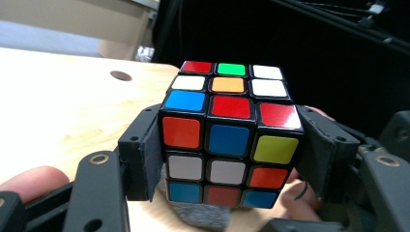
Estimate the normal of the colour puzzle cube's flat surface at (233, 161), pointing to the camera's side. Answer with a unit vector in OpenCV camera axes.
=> x=-0.15, y=0.44, z=-0.89
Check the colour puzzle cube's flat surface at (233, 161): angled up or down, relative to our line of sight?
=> down
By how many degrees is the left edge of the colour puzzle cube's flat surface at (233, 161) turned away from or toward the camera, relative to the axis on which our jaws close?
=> away by 9 deg
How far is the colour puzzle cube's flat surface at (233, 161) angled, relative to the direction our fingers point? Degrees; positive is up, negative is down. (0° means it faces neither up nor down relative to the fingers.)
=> -8
